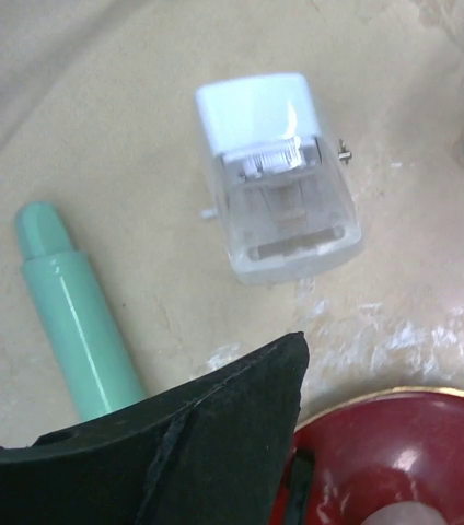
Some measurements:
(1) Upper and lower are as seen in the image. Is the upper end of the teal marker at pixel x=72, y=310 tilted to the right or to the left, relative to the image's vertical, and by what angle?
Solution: Left by 22°
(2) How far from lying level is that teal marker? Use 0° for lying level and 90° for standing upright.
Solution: 4°
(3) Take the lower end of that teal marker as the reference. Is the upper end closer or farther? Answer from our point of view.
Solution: Farther
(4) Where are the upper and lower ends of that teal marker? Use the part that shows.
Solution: x=28, y=203 and x=113, y=411
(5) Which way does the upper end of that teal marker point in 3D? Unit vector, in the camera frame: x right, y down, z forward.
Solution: x=-0.33, y=-0.93, z=0.15
